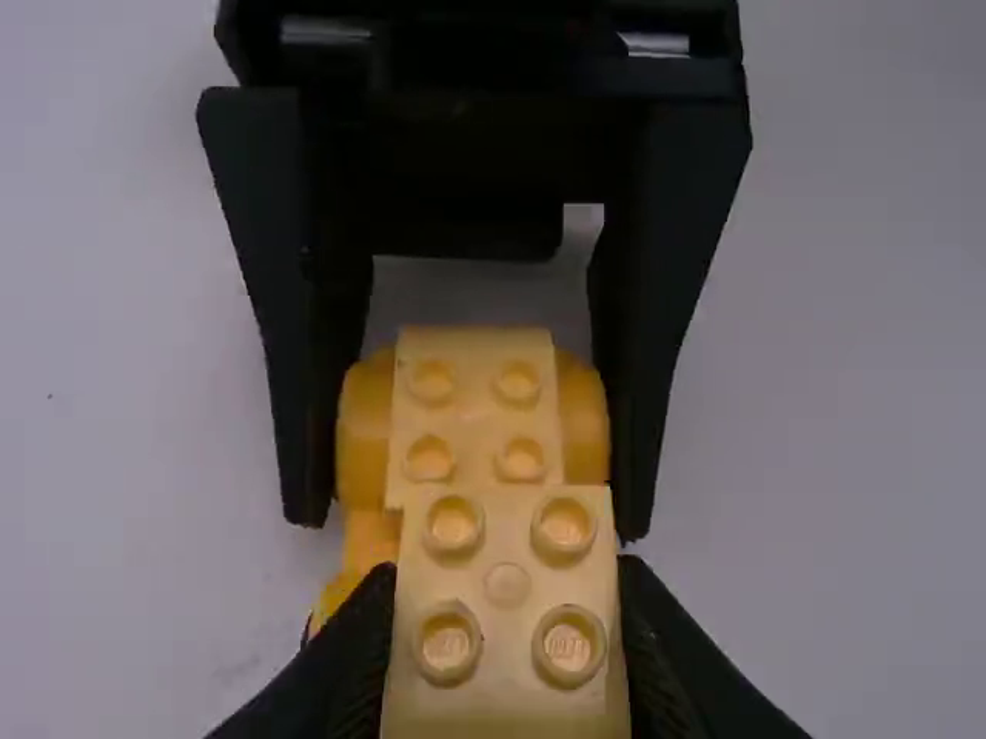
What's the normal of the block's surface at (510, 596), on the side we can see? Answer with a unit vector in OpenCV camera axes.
(-0.02, -0.53, -0.85)

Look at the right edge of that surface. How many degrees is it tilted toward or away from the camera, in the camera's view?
0 degrees.

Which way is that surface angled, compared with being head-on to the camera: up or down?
Up.

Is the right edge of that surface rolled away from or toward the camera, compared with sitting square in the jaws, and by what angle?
0 degrees.

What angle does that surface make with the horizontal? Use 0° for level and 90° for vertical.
4 degrees.

